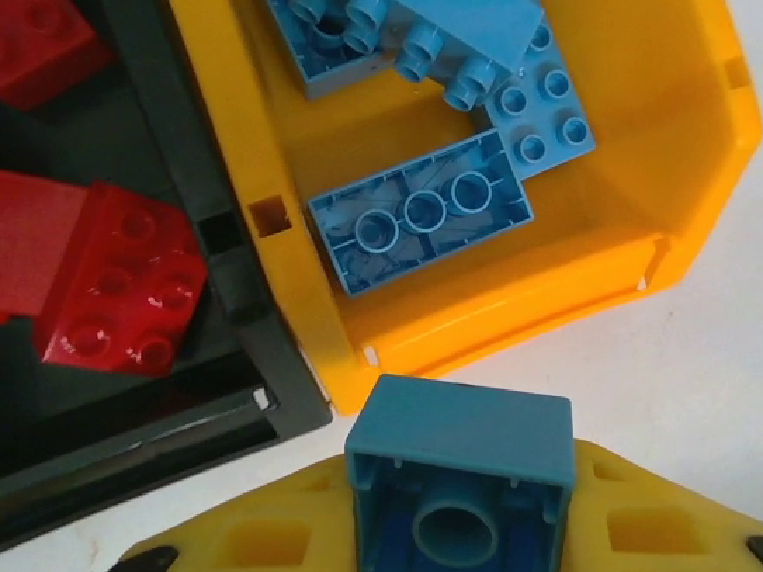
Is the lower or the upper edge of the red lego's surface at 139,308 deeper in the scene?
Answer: lower
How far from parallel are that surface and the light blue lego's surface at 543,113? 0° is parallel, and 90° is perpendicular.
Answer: 26°
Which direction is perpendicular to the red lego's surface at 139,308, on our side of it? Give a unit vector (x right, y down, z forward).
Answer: x=0.49, y=0.19, z=-0.85
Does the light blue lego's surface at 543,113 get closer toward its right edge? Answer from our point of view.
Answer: no
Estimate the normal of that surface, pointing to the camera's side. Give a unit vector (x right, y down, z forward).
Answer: x=0.09, y=0.06, z=-0.99
